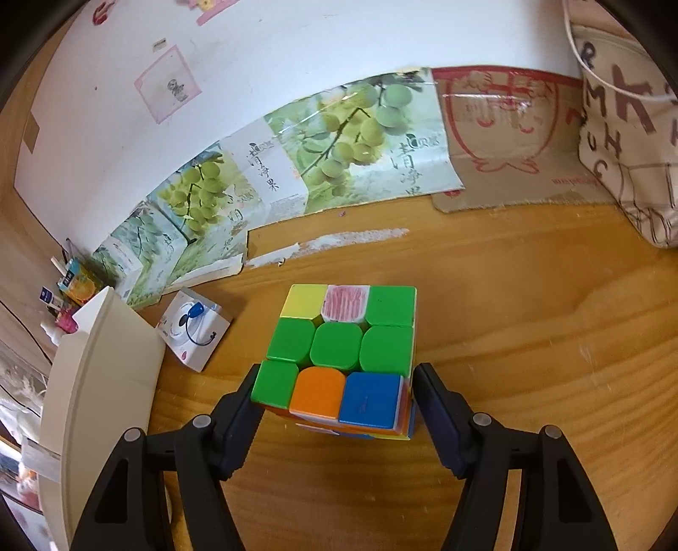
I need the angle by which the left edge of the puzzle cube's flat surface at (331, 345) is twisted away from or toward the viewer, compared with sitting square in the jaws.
away by 14°
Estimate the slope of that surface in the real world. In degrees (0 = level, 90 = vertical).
6°
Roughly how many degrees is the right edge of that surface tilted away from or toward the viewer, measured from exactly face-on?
toward by 18°
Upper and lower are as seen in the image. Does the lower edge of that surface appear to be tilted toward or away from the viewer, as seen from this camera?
toward
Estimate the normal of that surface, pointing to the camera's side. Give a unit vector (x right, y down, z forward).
[-0.26, -0.62, -0.74]
